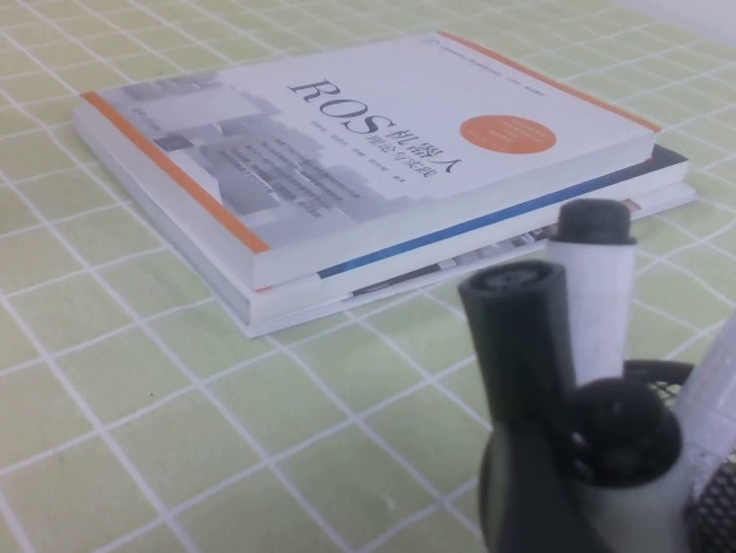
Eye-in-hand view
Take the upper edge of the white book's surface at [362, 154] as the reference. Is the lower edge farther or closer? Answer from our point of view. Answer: closer
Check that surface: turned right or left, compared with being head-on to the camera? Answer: right
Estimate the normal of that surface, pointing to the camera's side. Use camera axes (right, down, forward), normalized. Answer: x=0.09, y=-0.82, z=-0.57
